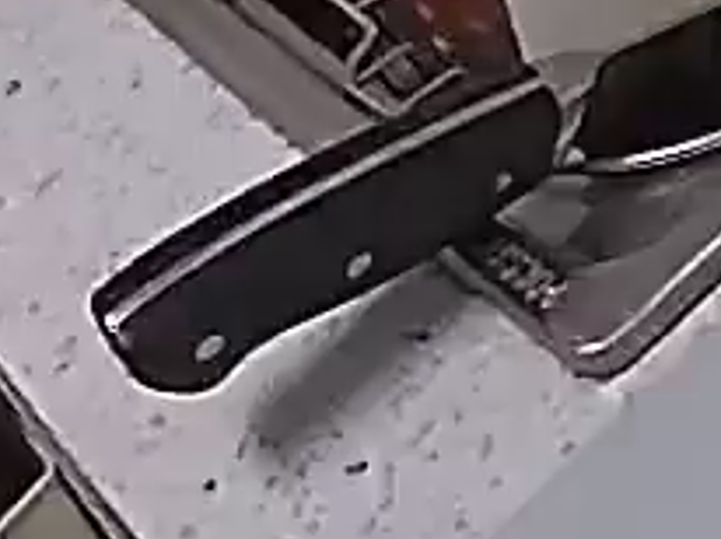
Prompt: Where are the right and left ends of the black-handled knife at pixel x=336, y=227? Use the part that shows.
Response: x=571, y=107 and x=107, y=353

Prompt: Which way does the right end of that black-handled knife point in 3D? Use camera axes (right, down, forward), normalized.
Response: x=0.84, y=-0.42, z=0.35

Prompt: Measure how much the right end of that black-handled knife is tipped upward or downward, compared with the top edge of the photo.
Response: 28° upward.

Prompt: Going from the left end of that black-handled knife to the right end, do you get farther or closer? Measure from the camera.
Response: Farther.

